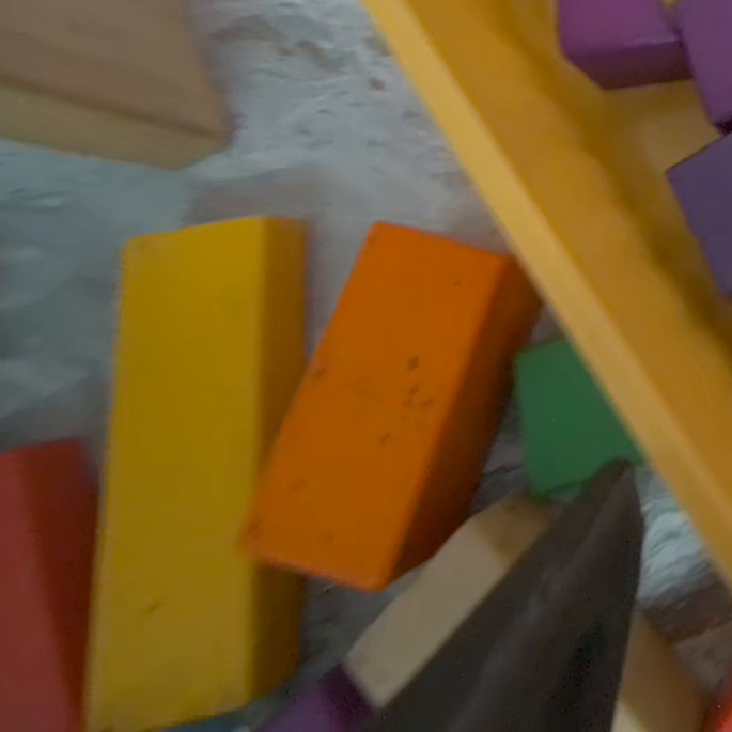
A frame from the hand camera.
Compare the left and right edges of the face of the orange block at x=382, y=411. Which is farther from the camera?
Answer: left
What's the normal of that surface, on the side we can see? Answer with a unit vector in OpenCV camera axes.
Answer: (-0.49, 0.03, -0.87)
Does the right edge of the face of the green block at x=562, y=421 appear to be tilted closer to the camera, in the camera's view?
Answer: yes
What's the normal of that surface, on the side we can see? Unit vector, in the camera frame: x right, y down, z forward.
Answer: (-0.51, 0.02, -0.86)
